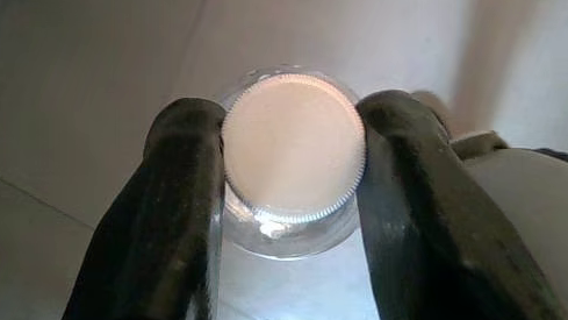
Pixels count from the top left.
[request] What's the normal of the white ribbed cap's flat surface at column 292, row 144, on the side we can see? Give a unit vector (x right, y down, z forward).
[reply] (0.02, -0.10, -0.99)
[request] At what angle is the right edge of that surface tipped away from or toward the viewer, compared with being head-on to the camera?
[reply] 2° away.
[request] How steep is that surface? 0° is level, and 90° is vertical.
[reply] 22°.
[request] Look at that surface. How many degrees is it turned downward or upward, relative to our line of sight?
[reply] 8° up.
